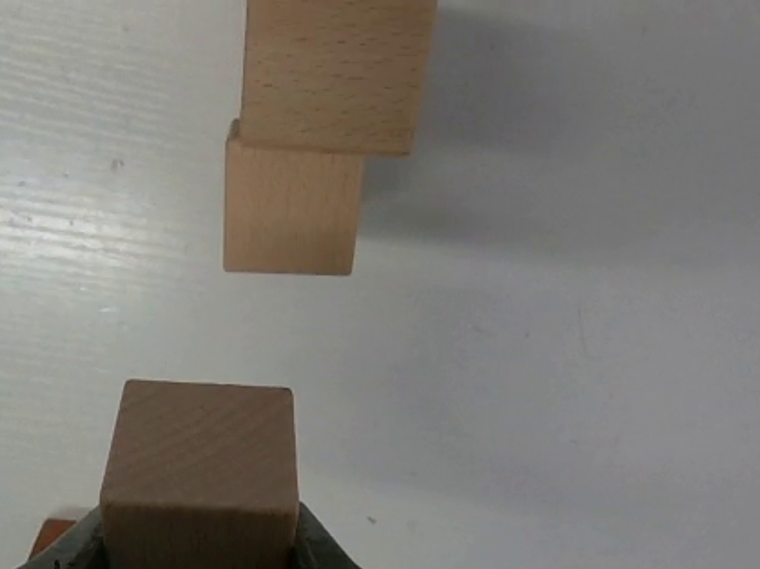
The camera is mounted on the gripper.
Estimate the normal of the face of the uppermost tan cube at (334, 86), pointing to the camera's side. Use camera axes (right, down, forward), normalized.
(0.12, 0.35, -0.93)
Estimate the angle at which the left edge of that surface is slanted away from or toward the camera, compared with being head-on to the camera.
4 deg toward
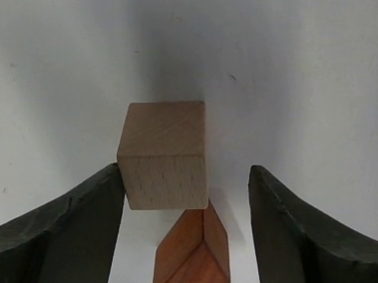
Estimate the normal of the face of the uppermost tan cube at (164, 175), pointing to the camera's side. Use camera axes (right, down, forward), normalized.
(-0.07, 0.67, -0.74)
